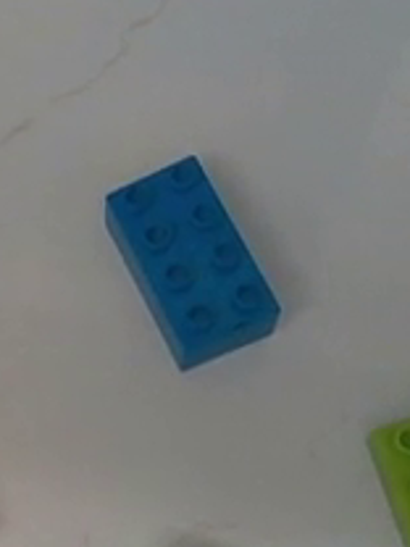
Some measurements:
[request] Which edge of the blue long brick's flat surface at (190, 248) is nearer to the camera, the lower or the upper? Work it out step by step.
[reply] Normal (right, down, forward): (-0.01, -0.43, -0.91)
Result: Lower
